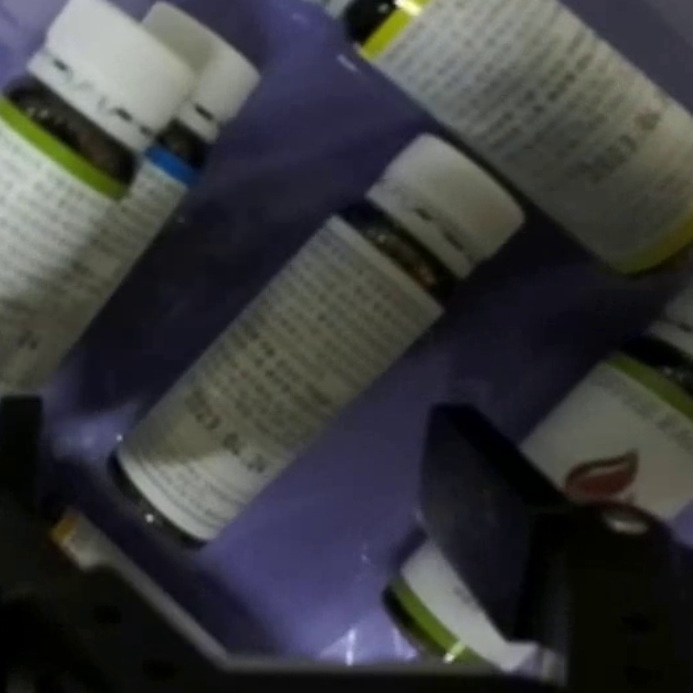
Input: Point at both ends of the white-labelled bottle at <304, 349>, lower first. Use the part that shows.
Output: <146, 521> and <476, 163>
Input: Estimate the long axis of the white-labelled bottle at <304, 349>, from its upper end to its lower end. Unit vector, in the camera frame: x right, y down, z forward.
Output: [-0.67, 0.74, 0.09]
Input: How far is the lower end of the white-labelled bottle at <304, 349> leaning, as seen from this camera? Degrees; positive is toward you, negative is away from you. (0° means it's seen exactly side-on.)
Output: -7
